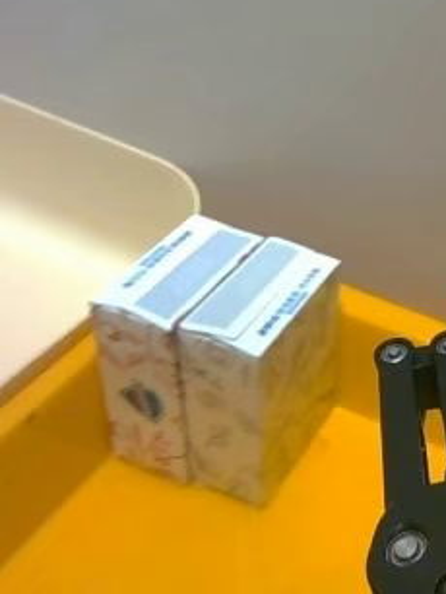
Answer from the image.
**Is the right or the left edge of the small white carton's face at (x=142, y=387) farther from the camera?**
Left

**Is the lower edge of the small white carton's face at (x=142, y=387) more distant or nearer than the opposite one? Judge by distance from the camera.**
More distant

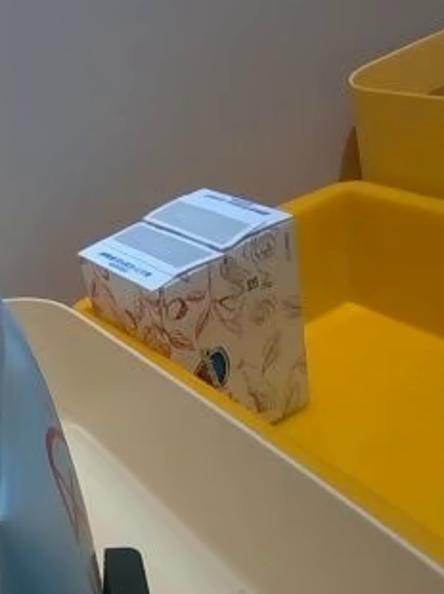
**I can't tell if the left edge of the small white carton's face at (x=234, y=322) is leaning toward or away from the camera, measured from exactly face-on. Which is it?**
Toward

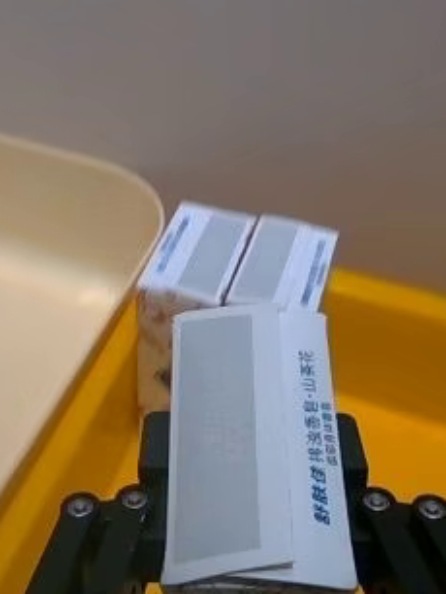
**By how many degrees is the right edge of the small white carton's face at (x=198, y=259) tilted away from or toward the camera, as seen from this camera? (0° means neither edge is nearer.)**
Away by 1°

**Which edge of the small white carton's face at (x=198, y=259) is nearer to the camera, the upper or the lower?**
Lower

